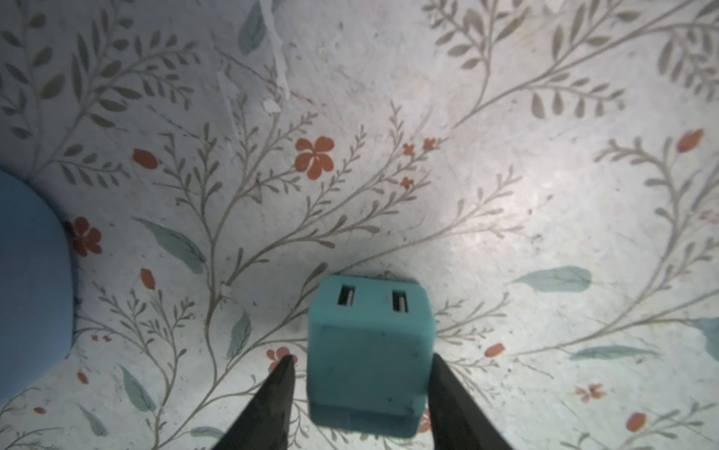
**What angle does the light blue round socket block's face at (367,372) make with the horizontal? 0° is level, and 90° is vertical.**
7°

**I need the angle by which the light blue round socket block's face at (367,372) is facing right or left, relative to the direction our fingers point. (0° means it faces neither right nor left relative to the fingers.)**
4° left

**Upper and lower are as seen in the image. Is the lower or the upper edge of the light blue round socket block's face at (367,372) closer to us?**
the upper edge

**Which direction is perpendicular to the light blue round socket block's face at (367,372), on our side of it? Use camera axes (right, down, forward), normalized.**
[-0.06, 0.24, -0.97]

